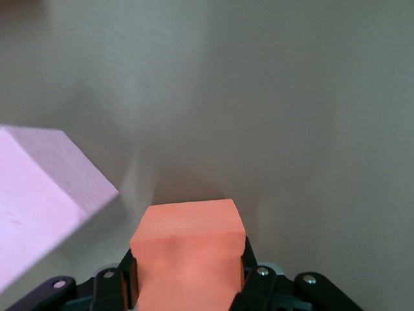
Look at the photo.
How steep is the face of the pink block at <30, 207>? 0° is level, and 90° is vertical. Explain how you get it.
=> Normal (right, down, forward): x=0.07, y=0.06, z=-1.00
Up: x=0.07, y=0.06, z=-1.00
Result: 0 degrees
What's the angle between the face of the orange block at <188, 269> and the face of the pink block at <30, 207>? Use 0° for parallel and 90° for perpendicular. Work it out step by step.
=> Normal (right, down, forward): x=0.07, y=0.08, z=-0.99
Other normal: x=0.07, y=0.06, z=-1.00
Result: 1 degree
